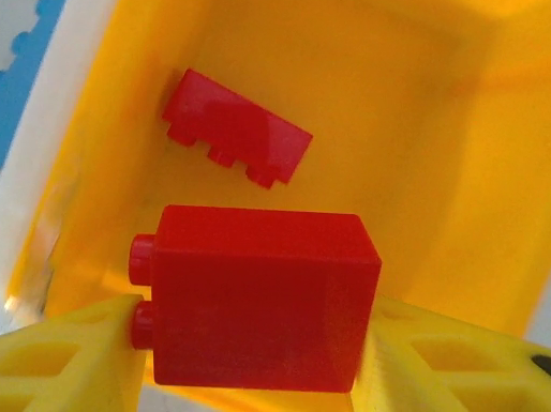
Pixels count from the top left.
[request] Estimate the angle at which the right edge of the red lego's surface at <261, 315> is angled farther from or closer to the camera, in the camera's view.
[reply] 0°.
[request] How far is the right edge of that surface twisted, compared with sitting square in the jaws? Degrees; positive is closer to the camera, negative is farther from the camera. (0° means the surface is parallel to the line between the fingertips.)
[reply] 2
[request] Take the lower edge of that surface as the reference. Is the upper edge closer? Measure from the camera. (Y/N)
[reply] Y
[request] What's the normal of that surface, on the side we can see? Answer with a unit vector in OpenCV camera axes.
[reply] x=0.04, y=0.41, z=-0.91
